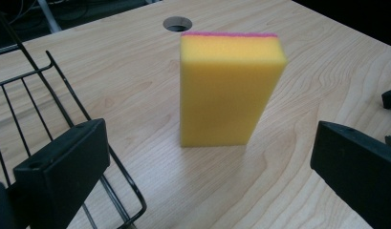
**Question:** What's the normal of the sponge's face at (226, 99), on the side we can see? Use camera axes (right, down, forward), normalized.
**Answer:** x=0.08, y=0.79, z=-0.61

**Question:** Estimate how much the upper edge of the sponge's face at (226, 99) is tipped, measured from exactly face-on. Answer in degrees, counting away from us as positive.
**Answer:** -49

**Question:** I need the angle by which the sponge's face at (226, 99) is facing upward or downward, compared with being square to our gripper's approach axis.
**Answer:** downward by 35°

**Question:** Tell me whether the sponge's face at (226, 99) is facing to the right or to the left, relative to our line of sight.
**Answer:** to the right

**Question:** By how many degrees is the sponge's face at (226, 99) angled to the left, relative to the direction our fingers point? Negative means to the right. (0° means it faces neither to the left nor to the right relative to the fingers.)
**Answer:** -4

